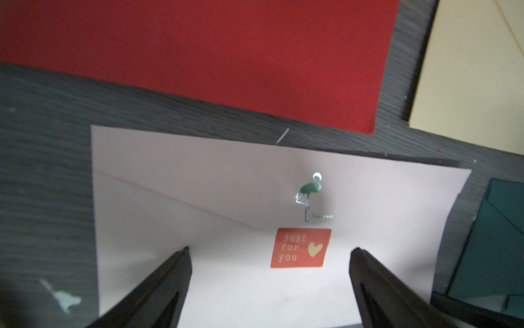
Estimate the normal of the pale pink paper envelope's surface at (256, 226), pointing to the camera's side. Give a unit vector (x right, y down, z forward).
x=0.21, y=0.25, z=-0.95
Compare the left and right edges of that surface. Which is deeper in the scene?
Right
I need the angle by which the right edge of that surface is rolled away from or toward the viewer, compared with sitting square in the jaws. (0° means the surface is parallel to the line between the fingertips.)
Away by 13°
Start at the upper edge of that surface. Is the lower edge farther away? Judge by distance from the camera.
Yep
